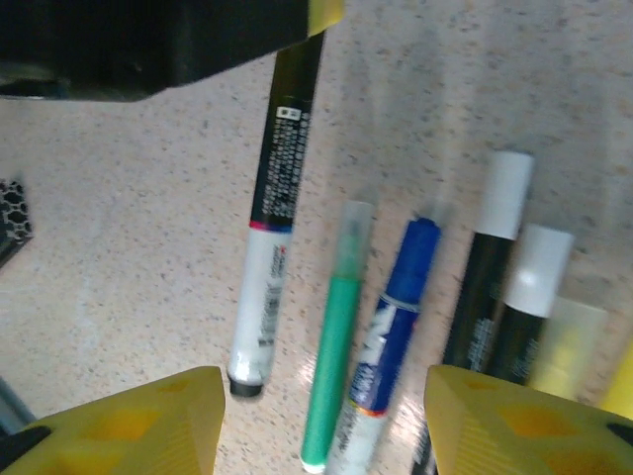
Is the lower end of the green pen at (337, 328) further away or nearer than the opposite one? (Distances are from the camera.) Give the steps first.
Ends: lower (311, 473); upper (360, 201)
Axis, upper to lower (right, down, forward): (-0.17, 0.98, 0.08)
Result: further away

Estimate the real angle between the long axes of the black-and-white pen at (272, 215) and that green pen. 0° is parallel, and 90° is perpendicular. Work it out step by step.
Ends: lower (244, 397); upper (303, 25)
Axis, upper to lower (right, down, forward): (-0.17, 0.98, 0.13)
Other ends: upper (360, 201); lower (311, 473)
Other axis, lower to upper: (0.17, -0.98, -0.08)
Result: 3 degrees

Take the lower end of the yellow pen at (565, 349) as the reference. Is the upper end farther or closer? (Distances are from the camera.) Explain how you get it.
Ends: upper (582, 303); lower (548, 395)
Axis, lower to upper (right, down, forward): (0.23, -0.96, -0.17)
Result: closer

